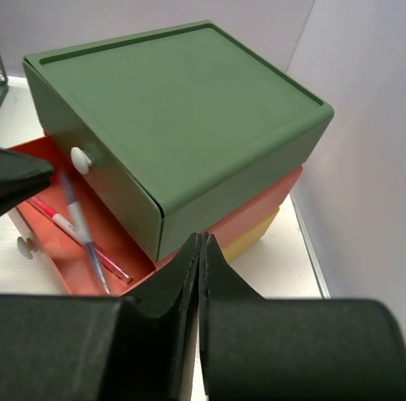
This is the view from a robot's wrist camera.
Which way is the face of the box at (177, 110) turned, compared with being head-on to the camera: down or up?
up
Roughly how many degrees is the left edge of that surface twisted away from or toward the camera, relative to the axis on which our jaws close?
toward the camera by 11°
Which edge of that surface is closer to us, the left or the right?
the left edge
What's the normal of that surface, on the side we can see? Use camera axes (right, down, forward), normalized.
(0.17, -0.62, -0.77)
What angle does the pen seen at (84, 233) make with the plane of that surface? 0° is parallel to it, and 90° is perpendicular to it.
3°
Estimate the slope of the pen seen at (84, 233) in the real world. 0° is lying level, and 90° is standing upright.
2°
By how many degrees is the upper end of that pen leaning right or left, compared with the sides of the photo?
left by 21°
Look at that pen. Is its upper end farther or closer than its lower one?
farther
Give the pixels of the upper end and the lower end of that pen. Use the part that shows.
(61, 171) and (107, 294)
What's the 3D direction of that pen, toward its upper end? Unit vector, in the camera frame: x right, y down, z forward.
(-0.46, -0.76, 0.45)
